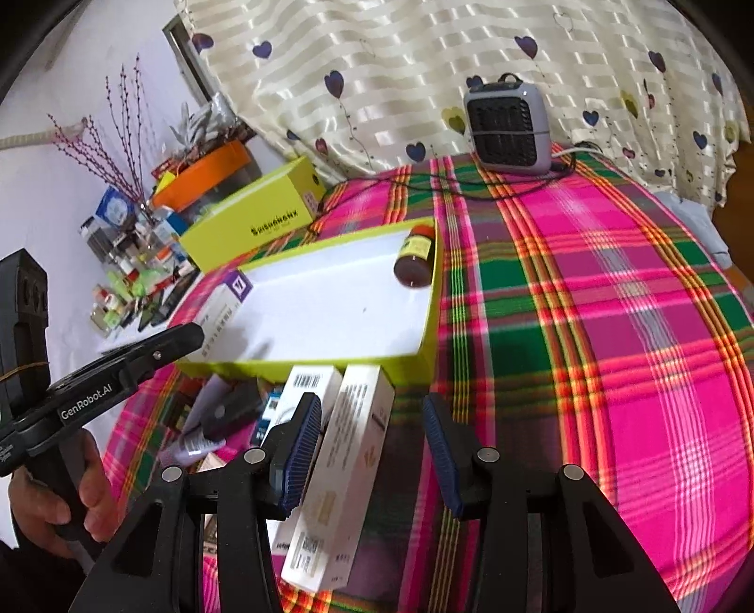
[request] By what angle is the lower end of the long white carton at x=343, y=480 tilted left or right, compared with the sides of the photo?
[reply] 15° left.
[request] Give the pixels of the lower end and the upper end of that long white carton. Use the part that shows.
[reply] x=313, y=593 and x=373, y=365
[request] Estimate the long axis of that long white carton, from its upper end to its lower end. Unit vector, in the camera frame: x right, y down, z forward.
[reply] (-0.20, 0.72, -0.66)
